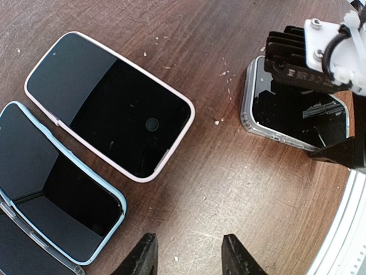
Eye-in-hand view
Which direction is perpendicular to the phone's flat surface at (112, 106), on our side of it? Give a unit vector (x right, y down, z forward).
[0.14, -0.13, -0.98]
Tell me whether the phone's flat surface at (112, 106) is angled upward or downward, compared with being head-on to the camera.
up
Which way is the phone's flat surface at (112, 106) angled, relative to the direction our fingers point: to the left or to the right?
right
